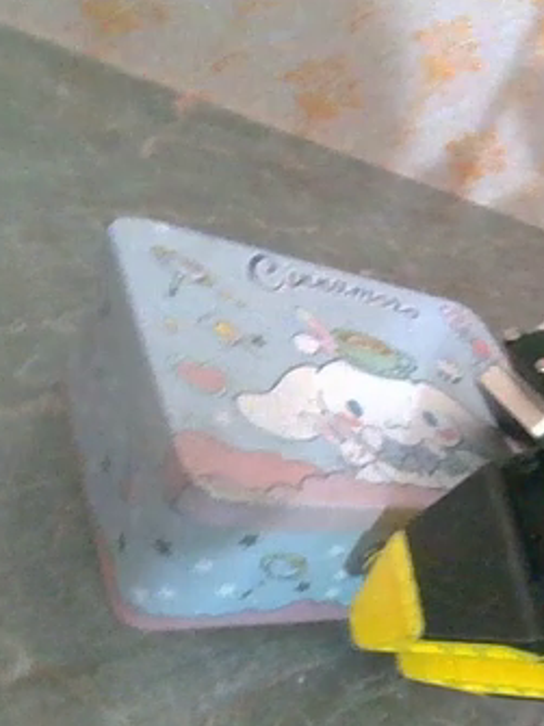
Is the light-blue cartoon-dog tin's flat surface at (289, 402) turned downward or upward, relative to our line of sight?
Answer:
Up.
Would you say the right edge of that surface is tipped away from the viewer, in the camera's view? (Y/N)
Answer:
Y
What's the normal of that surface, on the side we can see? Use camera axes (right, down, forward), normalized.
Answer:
[0.43, -0.70, -0.57]
